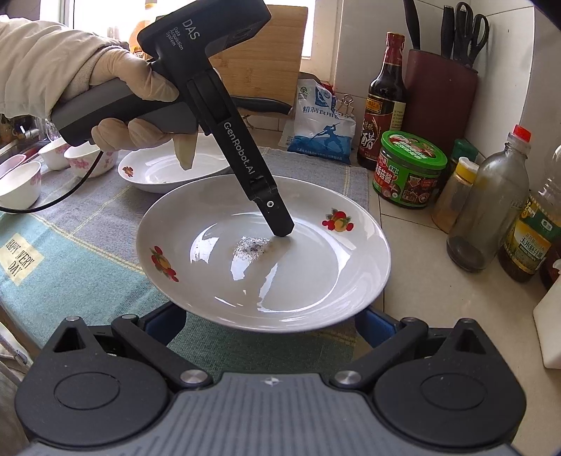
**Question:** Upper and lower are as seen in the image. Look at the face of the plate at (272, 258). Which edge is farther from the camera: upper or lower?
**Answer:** the upper edge

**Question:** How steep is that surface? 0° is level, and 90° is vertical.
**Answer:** 7 degrees

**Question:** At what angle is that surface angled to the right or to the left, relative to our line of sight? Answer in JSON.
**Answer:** {"direction": "right", "degrees": 1}

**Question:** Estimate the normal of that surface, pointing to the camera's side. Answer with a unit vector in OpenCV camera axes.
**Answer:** x=0.03, y=-0.70, z=-0.71

